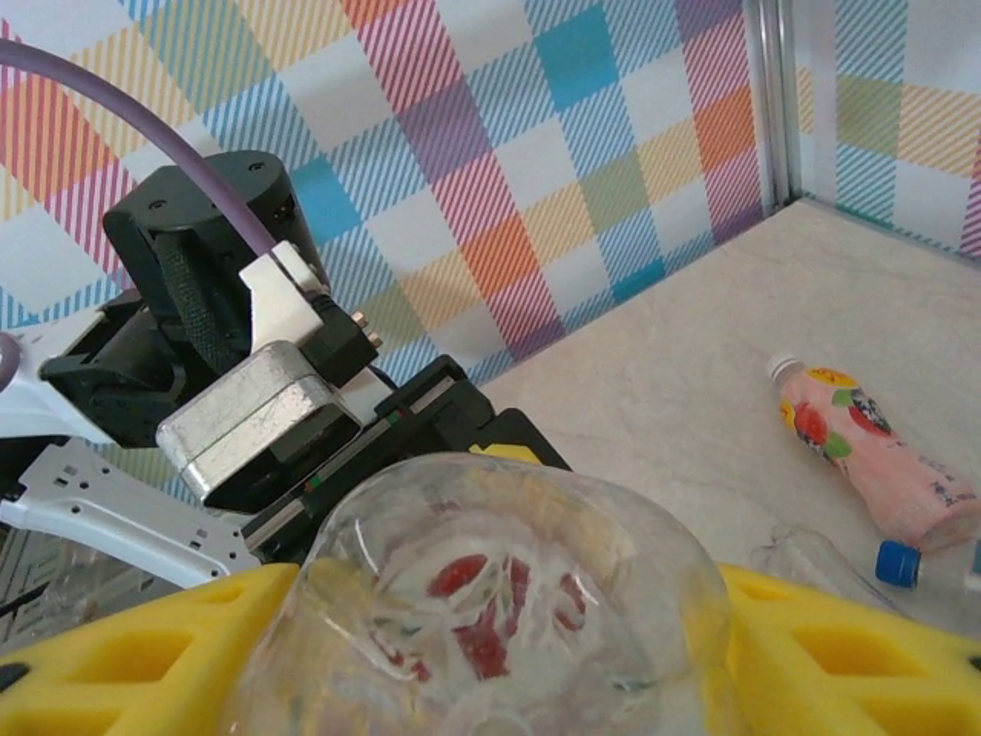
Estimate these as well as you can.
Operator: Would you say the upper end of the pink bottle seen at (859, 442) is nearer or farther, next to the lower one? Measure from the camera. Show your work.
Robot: Ends: upper (776, 355); lower (958, 544)
Axis, lower to upper (right, down, forward): (-0.24, -0.62, 0.74)
Result: farther
